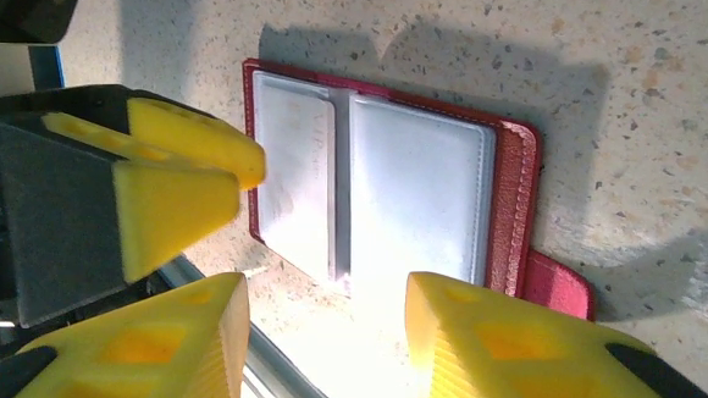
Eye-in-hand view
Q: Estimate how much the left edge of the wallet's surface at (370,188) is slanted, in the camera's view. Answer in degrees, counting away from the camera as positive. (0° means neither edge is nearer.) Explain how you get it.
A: Normal (right, down, forward): (-0.72, 0.29, -0.63)
Result: 47
